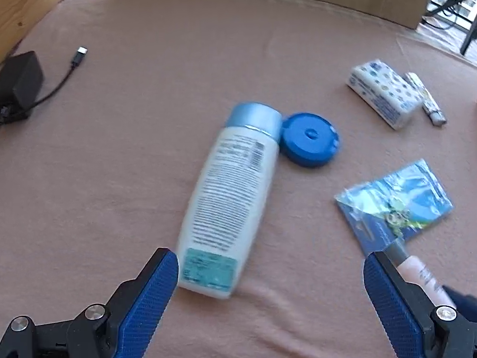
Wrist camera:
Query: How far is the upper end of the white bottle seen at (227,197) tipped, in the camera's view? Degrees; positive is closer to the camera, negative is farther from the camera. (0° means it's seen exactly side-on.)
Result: -25
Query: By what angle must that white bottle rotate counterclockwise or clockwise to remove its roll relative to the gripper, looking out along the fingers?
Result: turn it 18° CCW
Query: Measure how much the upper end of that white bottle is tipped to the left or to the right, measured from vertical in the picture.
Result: 18° right
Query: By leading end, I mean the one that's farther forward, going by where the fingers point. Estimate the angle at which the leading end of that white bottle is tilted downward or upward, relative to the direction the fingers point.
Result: 45° up
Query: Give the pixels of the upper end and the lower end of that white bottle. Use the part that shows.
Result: (259,102) and (198,292)
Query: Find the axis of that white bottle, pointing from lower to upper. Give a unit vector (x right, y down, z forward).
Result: (0.27, -0.85, 0.44)
